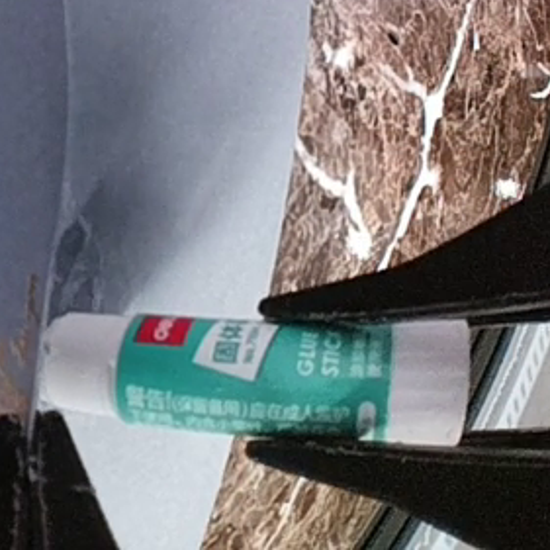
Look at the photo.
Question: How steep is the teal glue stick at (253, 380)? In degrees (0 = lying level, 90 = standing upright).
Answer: 60 degrees.

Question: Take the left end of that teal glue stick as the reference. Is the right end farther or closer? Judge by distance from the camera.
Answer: Closer.

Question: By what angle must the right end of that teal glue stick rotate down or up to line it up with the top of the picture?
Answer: Turn it up by 5 degrees.

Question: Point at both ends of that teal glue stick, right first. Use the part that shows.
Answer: (468, 388) and (41, 354)

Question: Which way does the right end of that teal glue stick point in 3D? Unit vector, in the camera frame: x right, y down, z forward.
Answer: [0.98, 0.04, -0.17]

